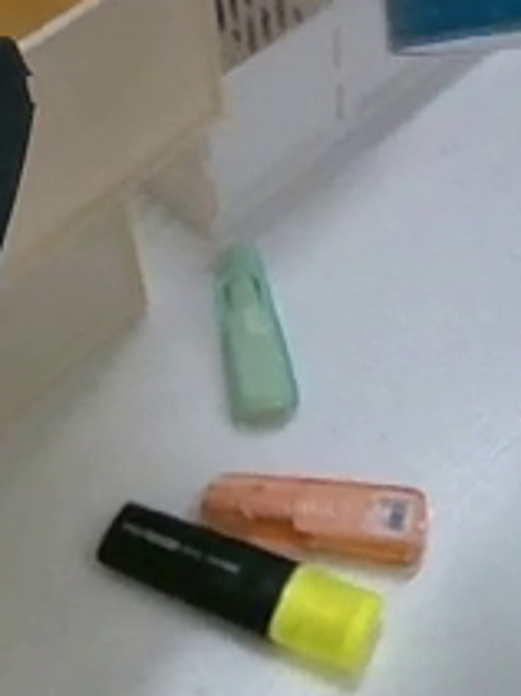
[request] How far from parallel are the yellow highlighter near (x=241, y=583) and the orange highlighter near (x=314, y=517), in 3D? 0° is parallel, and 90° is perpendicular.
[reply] 12 degrees.
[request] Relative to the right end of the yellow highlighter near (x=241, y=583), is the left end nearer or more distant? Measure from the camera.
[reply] More distant.
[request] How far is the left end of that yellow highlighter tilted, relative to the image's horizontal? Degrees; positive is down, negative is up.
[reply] -24
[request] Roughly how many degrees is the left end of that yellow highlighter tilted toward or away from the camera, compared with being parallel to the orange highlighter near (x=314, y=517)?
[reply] Away from the camera by 2 degrees.
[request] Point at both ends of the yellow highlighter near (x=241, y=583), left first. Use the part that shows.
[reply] (x=109, y=526) and (x=375, y=642)
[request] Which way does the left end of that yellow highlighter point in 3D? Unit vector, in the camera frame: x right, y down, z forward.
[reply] (-0.88, -0.33, 0.35)
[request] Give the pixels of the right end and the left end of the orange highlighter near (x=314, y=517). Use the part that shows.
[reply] (x=425, y=534) and (x=202, y=500)
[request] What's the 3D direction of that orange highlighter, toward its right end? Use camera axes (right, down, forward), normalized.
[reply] (0.95, 0.14, -0.28)
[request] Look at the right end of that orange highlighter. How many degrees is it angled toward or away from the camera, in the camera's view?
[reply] Toward the camera by 13 degrees.
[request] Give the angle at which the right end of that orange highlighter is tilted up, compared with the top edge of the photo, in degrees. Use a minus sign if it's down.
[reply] -9
